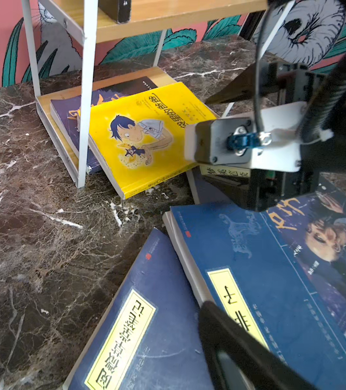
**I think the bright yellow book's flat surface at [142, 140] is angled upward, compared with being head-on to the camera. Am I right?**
yep

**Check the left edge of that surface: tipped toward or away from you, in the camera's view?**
toward

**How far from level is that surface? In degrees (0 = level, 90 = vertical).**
8 degrees

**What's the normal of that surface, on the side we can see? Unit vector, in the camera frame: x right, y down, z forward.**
[0.41, -0.47, -0.79]

